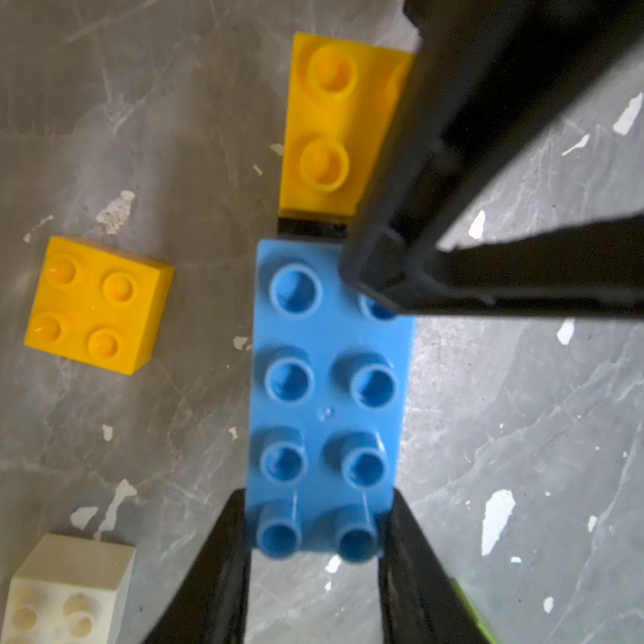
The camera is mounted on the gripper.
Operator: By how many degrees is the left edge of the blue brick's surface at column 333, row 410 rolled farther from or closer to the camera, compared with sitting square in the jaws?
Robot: 1° closer to the camera
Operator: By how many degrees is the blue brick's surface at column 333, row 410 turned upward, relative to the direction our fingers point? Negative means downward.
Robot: 17
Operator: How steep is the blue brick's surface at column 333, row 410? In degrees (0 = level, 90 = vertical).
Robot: 6°
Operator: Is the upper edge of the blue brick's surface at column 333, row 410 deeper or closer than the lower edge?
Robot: closer
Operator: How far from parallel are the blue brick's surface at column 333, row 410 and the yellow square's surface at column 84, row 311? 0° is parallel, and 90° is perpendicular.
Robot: 6°
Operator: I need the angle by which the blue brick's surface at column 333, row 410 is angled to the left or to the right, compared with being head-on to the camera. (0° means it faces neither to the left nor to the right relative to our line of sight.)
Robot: 6° to the right
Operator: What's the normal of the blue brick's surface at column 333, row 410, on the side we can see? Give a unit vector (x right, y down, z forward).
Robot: x=0.06, y=0.22, z=-0.97
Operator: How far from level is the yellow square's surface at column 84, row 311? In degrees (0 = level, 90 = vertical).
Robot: 2°
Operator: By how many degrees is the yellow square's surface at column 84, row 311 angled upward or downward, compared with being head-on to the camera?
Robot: 10° downward
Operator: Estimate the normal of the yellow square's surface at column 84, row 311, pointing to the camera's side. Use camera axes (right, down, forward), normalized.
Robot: x=0.16, y=0.18, z=-0.97
